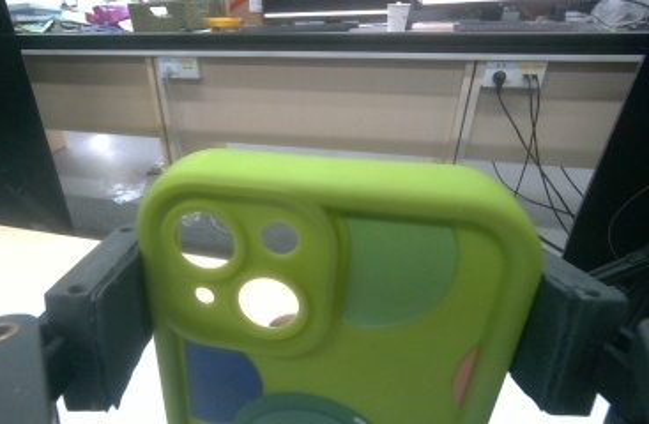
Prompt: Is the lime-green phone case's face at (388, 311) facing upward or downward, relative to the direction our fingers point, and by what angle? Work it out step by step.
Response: Normal (right, down, forward): (-0.04, 0.33, -0.94)
Fingers: (-0.13, -0.31, 0.94)
Result: 2° down

